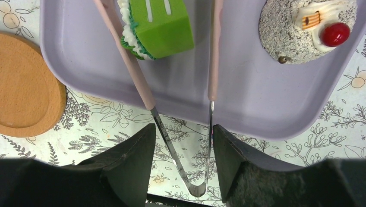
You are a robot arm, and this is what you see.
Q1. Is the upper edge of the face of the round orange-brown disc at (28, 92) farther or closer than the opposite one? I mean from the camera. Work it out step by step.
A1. Normal (right, down, forward): x=-0.04, y=0.30, z=-0.95
Result: Closer.

